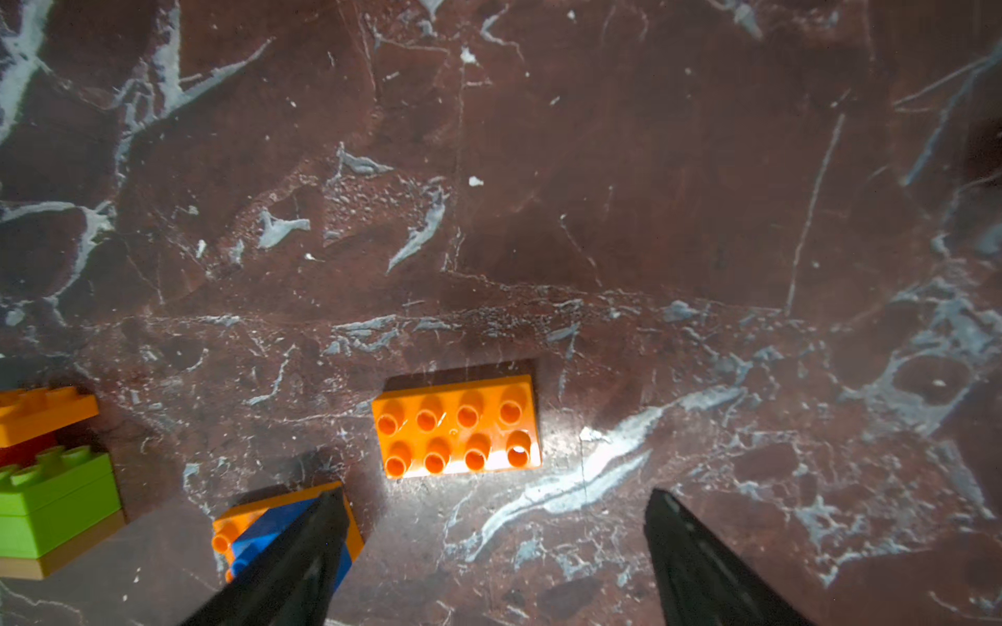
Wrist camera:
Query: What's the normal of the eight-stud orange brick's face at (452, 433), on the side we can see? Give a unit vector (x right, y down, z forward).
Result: [-0.17, 0.08, -0.98]
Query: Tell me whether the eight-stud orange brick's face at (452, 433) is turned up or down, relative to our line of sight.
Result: Down.
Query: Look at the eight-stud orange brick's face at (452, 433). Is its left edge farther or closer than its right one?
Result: Farther.
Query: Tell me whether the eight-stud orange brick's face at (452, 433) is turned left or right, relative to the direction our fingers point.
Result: Left.
